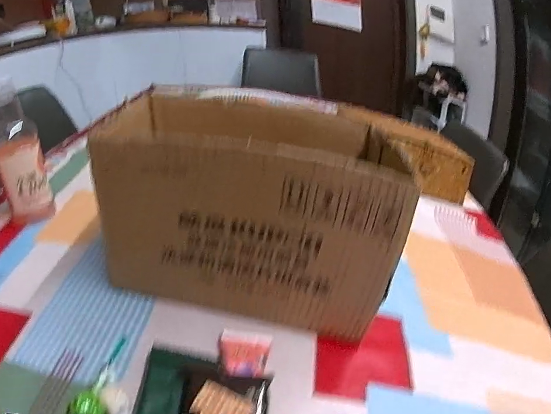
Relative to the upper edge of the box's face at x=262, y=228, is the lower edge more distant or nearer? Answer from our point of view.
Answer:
more distant
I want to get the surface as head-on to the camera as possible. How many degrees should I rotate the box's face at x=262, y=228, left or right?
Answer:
turn it right by 7°
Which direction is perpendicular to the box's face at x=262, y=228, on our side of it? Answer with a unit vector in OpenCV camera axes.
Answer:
(-0.07, 0.48, -0.87)
